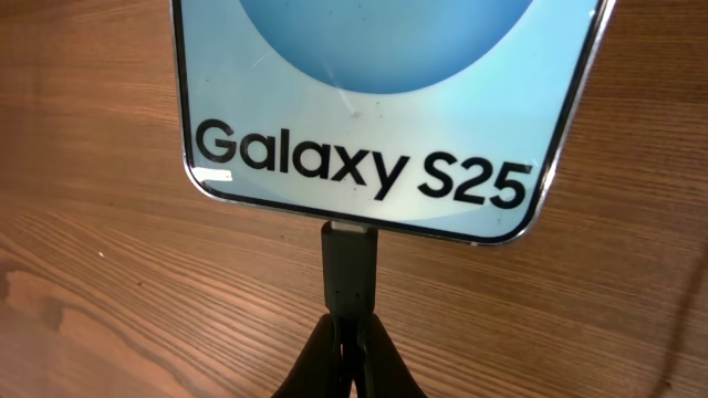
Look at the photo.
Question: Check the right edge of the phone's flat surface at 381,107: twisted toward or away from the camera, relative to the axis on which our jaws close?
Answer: Toward the camera.

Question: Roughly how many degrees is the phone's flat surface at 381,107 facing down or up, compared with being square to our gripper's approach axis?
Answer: Up by 3 degrees.

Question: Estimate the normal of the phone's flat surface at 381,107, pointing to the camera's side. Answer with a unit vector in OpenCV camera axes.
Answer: x=-0.19, y=0.36, z=-0.91

